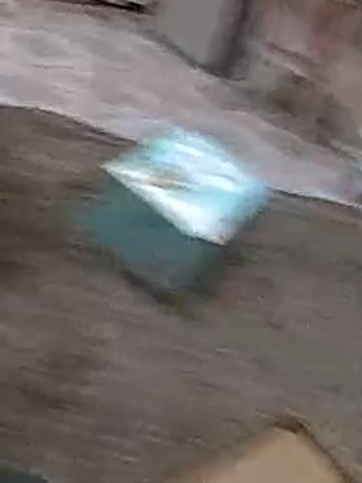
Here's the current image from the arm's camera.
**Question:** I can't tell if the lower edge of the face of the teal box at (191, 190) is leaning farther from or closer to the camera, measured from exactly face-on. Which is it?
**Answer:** closer to the camera

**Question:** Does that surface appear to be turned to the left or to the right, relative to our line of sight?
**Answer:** to the right

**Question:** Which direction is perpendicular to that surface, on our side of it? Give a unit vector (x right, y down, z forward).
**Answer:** (0.45, -0.74, -0.50)

